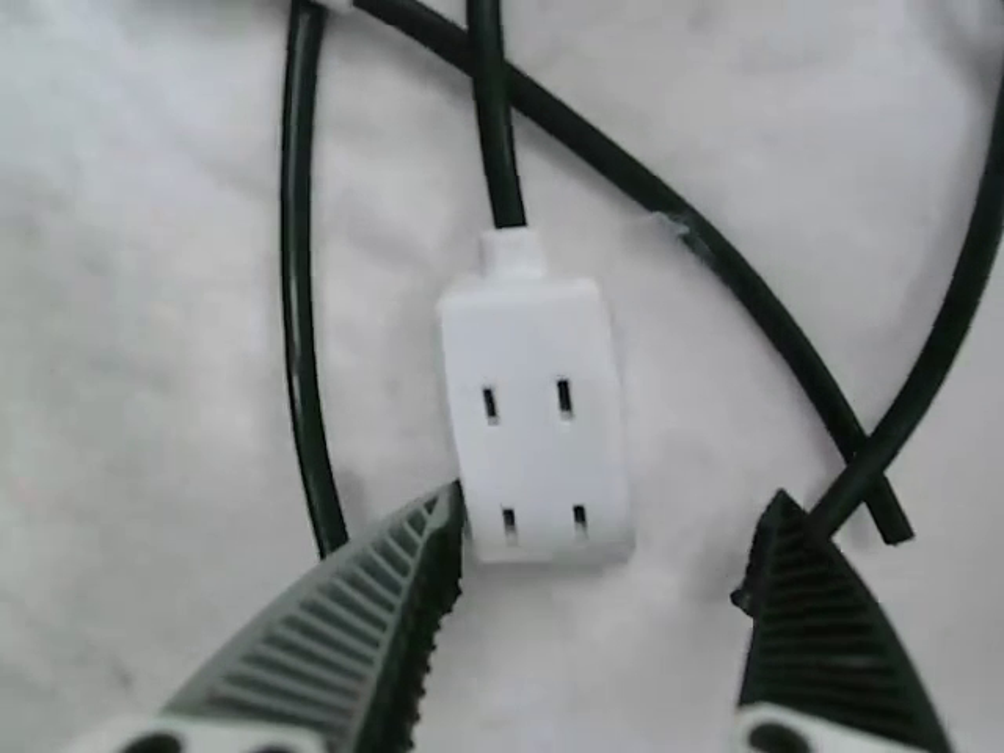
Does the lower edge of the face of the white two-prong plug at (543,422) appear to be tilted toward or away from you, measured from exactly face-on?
Away from me
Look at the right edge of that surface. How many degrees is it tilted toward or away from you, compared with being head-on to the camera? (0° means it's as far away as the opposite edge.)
3 deg toward me
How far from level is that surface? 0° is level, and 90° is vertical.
2 deg
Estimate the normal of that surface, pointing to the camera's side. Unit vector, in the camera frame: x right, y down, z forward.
(-0.10, 0.29, -0.95)
